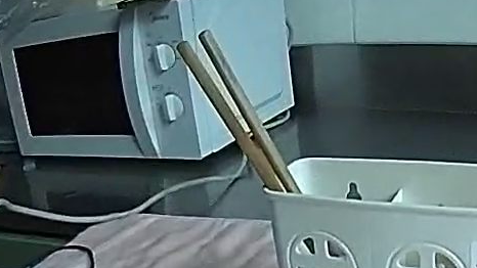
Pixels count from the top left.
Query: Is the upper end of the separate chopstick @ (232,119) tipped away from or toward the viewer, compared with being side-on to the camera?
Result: toward
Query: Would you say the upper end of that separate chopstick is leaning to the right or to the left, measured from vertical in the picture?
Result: left
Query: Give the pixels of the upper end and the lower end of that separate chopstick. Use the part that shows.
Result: (180,42) and (284,197)
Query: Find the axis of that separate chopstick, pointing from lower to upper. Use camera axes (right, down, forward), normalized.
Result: [-0.53, -0.79, -0.31]
